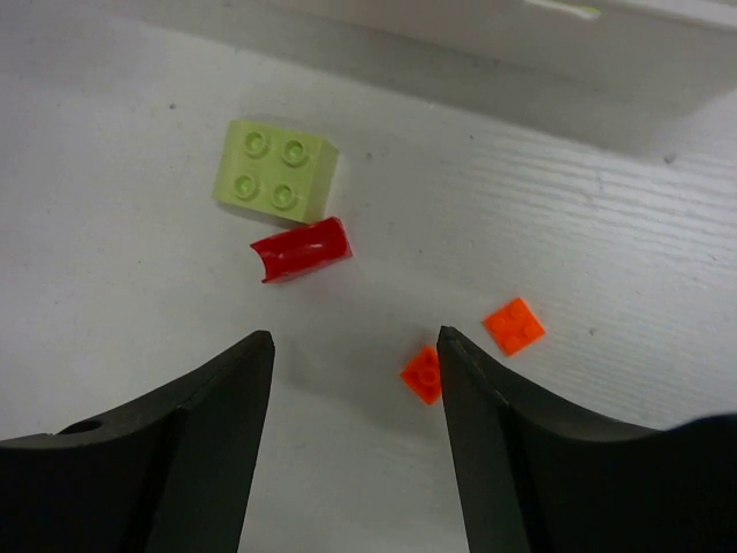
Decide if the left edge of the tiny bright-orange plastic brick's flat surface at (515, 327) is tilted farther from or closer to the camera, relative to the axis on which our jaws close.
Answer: Farther from the camera
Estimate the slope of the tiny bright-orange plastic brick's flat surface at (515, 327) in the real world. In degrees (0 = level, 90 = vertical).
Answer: 4°
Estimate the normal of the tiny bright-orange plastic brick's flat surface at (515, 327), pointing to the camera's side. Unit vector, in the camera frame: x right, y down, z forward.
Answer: (-0.32, 0.02, -0.95)
